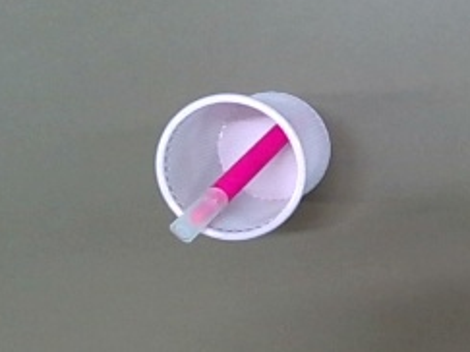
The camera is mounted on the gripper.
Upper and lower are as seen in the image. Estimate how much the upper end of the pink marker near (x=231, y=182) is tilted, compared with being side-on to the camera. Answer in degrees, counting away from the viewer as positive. 30
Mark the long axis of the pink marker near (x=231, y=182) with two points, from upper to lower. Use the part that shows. (x=283, y=130) and (x=177, y=237)
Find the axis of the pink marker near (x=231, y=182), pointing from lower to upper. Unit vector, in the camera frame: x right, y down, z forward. [0.59, -0.63, 0.51]
